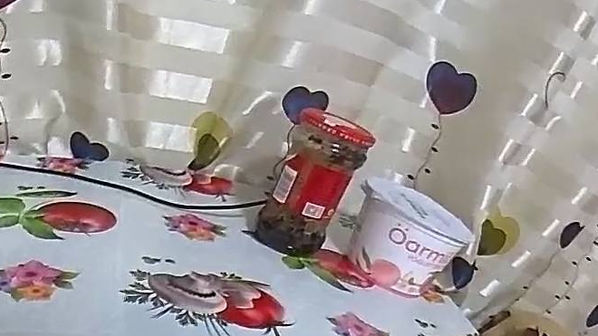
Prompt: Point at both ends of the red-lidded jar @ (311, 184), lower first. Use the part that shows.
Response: (279, 252) and (343, 118)

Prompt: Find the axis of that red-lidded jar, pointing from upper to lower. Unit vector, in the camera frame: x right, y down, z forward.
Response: (-0.38, 0.89, 0.24)

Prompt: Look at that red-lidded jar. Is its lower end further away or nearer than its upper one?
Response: Further away

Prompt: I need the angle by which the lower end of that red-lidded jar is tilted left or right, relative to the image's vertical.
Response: 26° left

